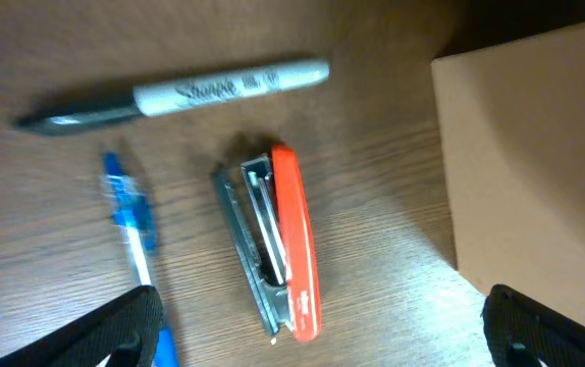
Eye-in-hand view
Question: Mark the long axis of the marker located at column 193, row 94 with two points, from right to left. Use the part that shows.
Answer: column 329, row 67 and column 18, row 129

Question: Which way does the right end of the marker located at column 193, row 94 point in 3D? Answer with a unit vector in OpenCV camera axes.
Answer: [0.97, -0.24, 0.06]

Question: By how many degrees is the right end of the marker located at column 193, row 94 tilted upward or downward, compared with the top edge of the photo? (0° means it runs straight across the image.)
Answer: upward by 11 degrees

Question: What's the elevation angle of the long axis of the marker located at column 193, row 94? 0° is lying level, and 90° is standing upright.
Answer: 1 degree

